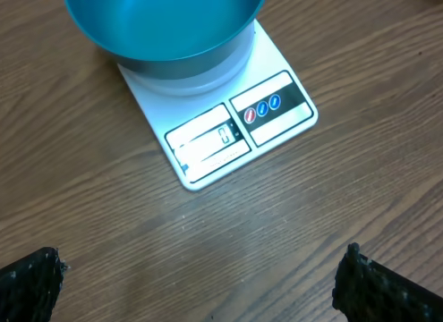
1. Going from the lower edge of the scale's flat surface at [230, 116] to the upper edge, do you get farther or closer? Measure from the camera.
farther
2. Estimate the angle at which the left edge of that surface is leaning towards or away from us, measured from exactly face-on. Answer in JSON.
{"direction": "towards", "degrees": 7}
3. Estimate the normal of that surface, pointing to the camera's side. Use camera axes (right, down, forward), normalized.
[0.08, -0.15, -0.99]
